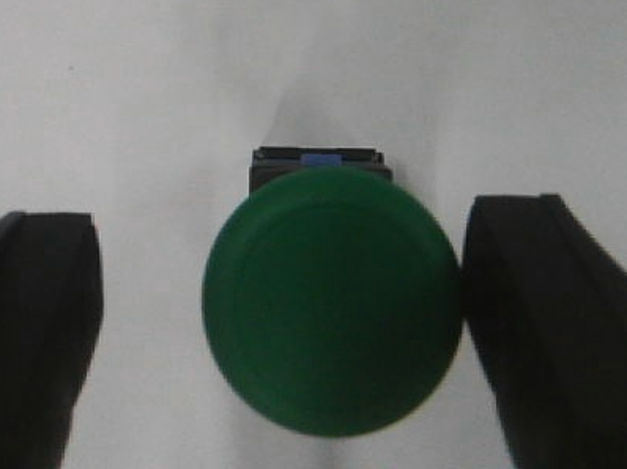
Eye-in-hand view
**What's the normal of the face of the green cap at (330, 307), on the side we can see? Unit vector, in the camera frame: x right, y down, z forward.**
x=-0.01, y=0.14, z=-0.99

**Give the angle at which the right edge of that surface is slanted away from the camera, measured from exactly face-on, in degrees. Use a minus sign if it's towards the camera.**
0

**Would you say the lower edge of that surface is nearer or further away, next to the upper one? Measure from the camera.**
further away

